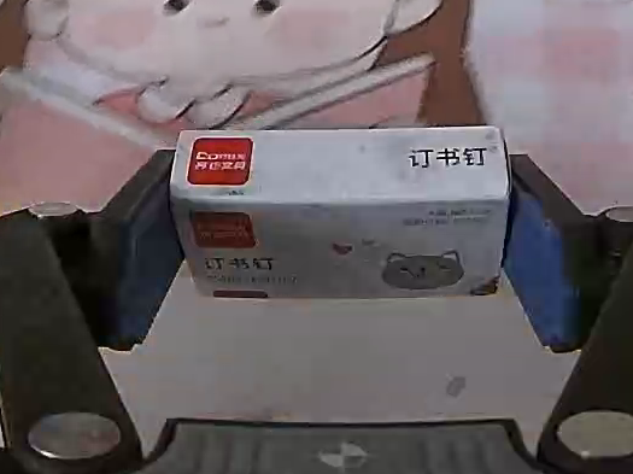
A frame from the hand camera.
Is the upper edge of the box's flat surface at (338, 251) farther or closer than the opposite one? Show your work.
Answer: Normal (right, down, forward): [-0.07, 0.75, -0.66]
Result: closer
